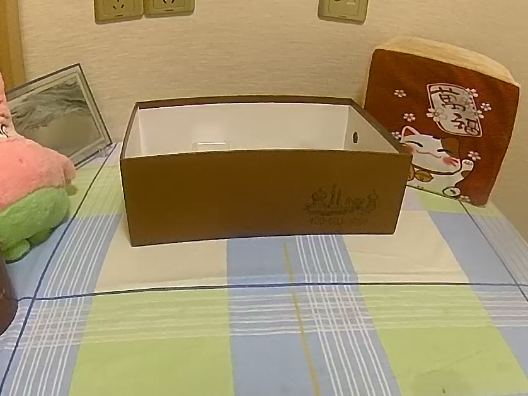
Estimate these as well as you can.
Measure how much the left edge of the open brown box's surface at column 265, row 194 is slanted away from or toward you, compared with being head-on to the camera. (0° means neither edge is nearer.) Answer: 11 degrees toward me
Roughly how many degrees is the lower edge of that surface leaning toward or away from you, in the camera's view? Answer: 29 degrees away from me
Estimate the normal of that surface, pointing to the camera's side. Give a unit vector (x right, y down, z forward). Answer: x=0.16, y=0.49, z=-0.86
